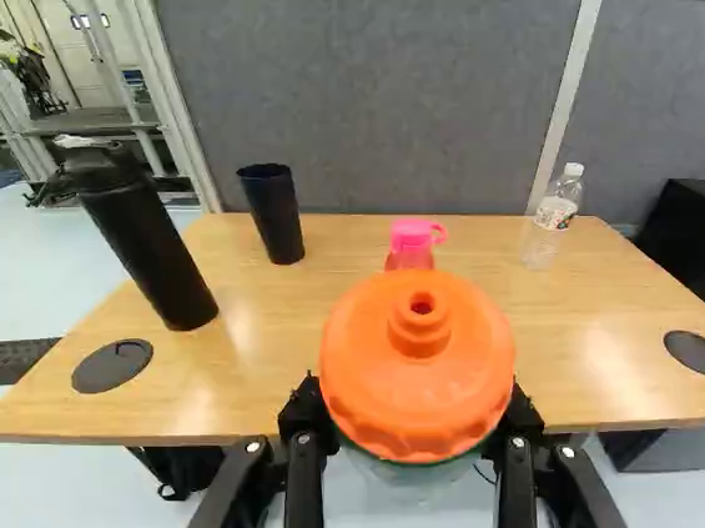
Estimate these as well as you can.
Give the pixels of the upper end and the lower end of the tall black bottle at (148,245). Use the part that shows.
(86,145) and (200,325)

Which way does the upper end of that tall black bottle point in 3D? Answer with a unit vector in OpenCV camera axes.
(-0.12, -0.84, -0.53)

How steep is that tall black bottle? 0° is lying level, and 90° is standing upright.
87 degrees

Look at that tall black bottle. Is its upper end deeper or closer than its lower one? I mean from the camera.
Closer

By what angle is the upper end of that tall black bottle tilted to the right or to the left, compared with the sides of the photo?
32 degrees to the left

